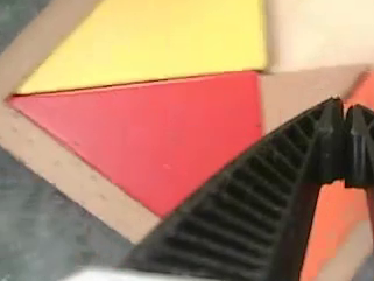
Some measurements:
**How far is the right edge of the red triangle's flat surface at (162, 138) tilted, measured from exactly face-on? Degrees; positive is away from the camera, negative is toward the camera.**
-12

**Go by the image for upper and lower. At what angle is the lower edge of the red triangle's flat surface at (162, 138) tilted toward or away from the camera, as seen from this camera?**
5 deg away

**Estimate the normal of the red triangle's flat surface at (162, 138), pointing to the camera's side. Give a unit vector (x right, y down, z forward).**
[-0.17, 0.09, -0.98]

